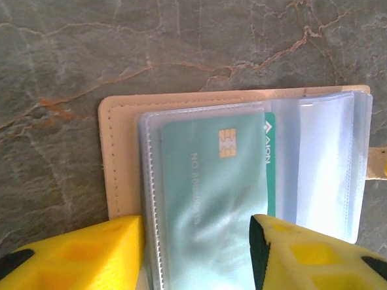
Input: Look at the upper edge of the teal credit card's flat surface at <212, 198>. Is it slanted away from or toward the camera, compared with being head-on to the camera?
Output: Toward.
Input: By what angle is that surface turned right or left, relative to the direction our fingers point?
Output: 29 degrees right.
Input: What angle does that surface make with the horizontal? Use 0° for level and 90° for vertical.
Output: 3 degrees.
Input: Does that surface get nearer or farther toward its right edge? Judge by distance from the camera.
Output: Farther.
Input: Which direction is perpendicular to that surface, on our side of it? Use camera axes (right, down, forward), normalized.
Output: x=0.47, y=0.13, z=-0.88
